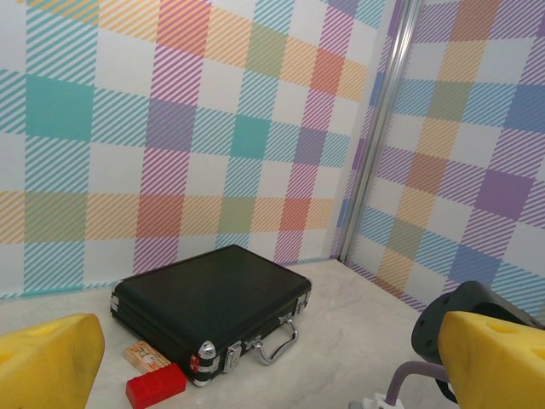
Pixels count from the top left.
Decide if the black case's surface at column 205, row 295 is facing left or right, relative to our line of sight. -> right
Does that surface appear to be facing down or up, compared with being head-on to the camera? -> up
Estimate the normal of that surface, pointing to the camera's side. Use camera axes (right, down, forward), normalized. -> [0.20, -0.95, -0.25]
